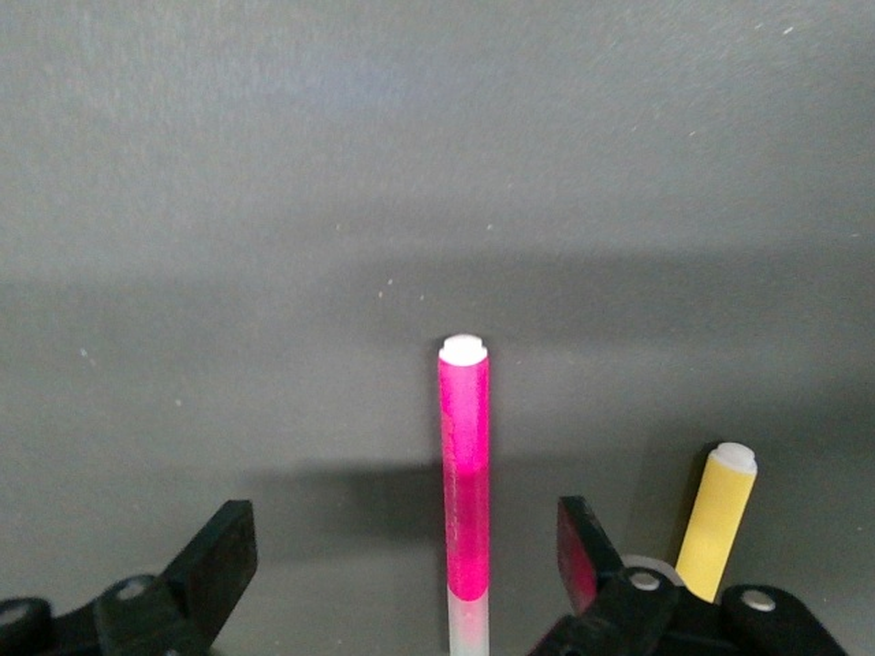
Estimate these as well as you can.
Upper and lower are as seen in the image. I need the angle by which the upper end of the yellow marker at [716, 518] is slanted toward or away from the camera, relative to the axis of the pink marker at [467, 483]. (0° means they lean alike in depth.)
5 degrees away
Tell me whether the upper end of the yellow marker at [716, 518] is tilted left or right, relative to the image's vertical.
right
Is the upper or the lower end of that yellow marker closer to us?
upper
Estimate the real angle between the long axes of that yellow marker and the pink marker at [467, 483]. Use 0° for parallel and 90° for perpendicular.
7 degrees
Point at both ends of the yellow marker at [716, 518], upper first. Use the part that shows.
[740, 444] and [692, 594]
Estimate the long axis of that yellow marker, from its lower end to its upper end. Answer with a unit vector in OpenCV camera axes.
x=0.10, y=-0.95, z=-0.31
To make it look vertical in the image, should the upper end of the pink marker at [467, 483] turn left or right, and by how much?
0 degrees
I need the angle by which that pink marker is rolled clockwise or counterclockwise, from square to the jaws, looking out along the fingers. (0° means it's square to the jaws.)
0 degrees
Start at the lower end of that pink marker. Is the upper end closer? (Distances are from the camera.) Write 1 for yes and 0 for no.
1
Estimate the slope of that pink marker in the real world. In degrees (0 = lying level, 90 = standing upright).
2 degrees
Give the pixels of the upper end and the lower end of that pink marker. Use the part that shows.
[466, 335] and [467, 655]
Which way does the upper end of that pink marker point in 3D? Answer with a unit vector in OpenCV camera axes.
x=-0.02, y=-0.95, z=-0.32
